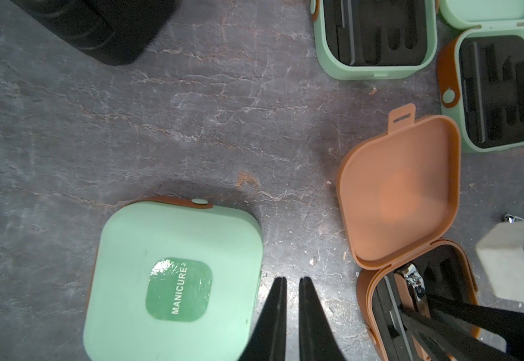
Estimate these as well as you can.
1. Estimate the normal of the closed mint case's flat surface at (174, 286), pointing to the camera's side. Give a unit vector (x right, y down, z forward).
(0.03, 0.05, -1.00)
